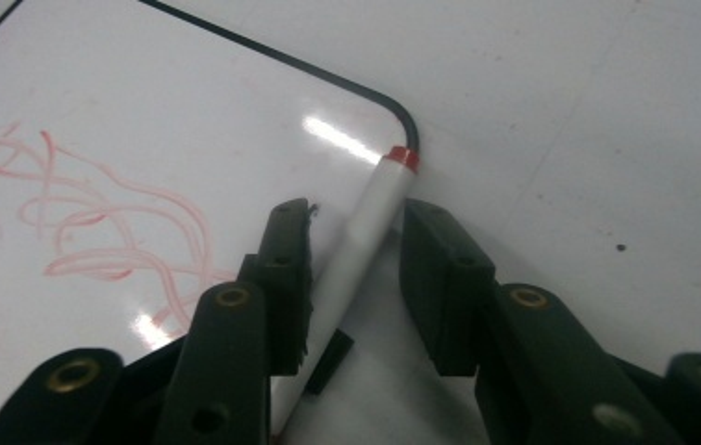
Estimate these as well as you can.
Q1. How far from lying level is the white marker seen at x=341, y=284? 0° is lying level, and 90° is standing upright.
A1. 1 deg

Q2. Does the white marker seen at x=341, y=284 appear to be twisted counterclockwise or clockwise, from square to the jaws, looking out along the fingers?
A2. clockwise

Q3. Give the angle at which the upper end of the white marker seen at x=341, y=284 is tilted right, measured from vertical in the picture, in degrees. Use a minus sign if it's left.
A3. 25

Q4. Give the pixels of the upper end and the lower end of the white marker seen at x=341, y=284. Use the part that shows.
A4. x=405, y=147 and x=270, y=433

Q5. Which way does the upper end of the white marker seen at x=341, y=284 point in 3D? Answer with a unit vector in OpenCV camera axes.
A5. (0.42, -0.88, 0.24)

